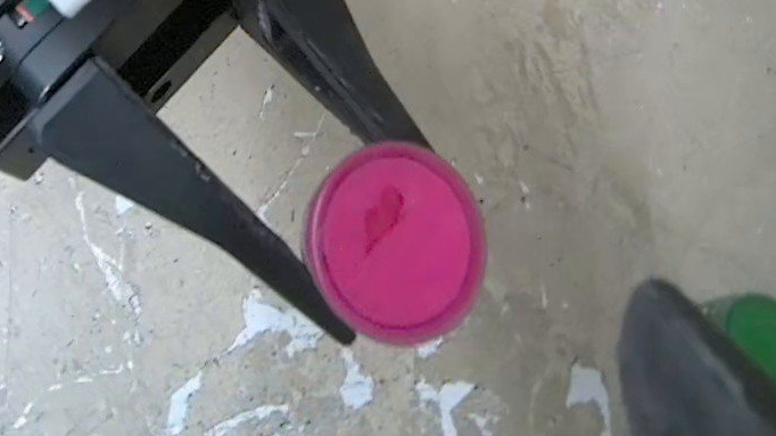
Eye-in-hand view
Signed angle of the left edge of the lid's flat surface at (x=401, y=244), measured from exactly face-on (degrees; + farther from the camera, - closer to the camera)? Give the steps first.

Normal (right, down, forward): [0.12, -0.02, -0.99]
Result: -8

